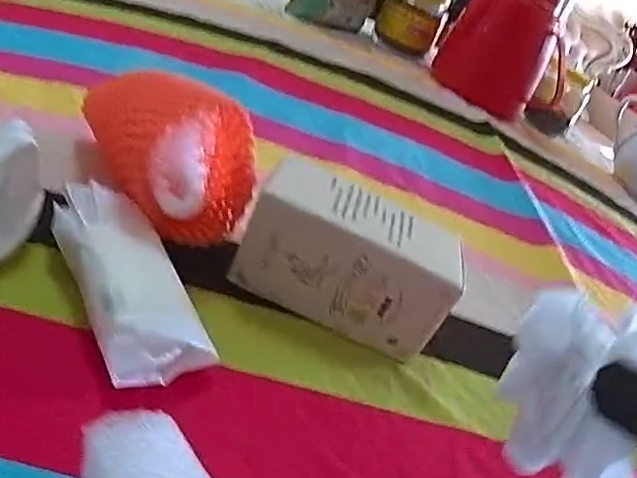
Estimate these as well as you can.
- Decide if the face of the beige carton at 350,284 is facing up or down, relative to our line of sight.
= Down
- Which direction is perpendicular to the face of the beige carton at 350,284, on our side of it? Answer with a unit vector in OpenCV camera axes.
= [-0.17, 0.44, -0.88]
